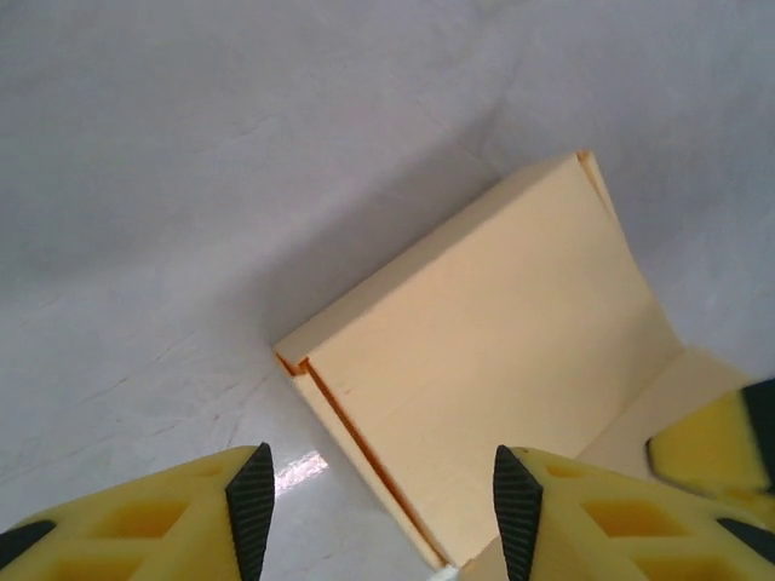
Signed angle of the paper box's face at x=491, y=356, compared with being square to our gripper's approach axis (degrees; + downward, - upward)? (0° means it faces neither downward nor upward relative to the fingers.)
-25

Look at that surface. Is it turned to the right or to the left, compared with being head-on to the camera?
Right

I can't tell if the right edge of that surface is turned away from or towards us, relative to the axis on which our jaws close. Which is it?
Away

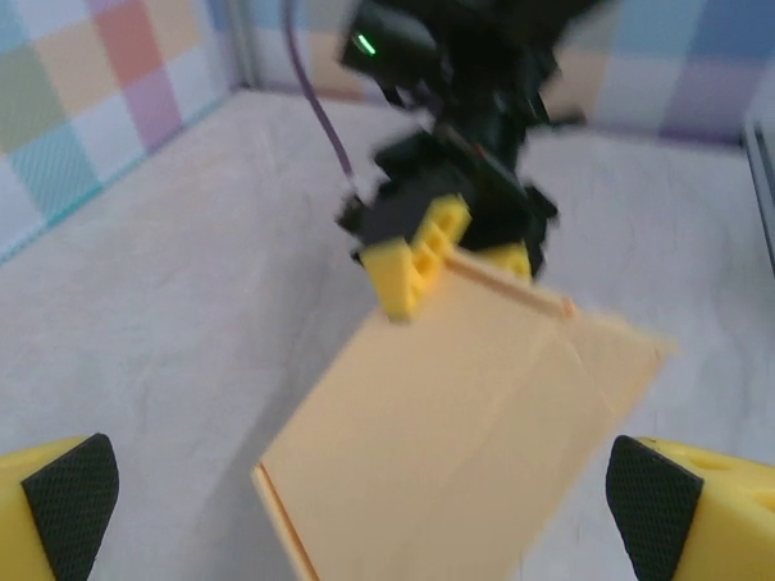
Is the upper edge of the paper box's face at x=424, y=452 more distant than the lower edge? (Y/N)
Y

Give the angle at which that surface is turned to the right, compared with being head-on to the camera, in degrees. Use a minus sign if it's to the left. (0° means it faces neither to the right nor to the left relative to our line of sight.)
-35

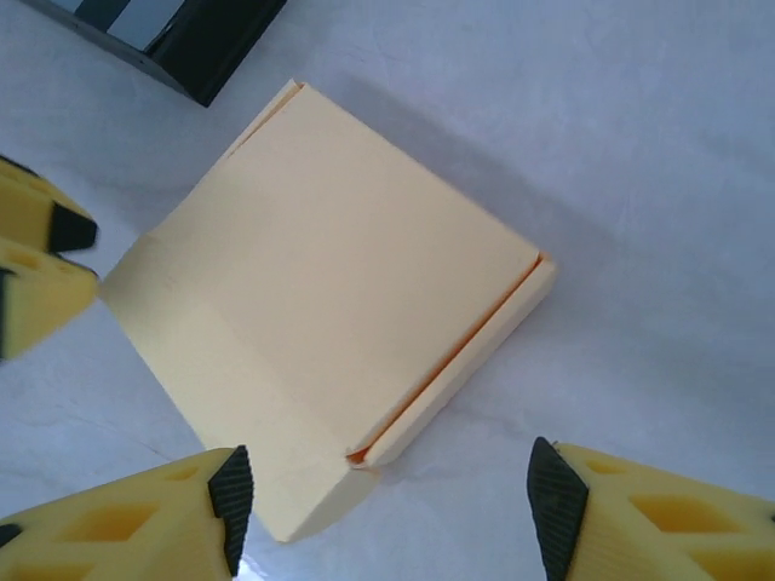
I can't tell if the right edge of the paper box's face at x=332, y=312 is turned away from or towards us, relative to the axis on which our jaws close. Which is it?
Towards

